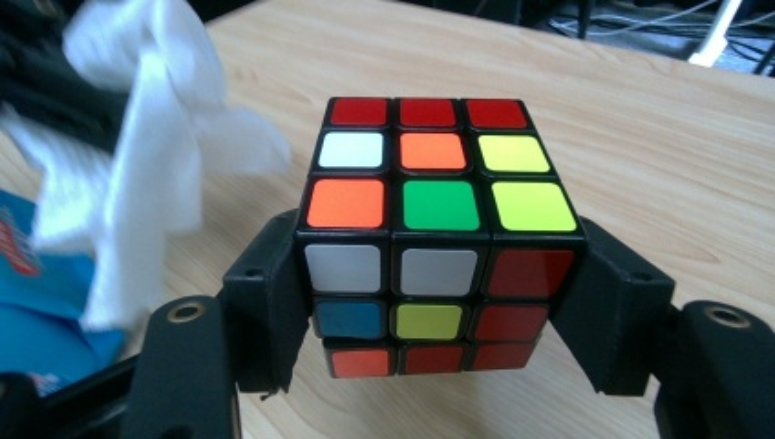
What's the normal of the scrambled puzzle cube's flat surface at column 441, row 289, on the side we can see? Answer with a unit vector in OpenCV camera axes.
(0.01, 0.62, -0.79)
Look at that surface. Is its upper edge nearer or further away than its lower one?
nearer
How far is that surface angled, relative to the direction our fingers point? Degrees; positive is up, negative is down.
-20
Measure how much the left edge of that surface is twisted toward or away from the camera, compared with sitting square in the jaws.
0 degrees
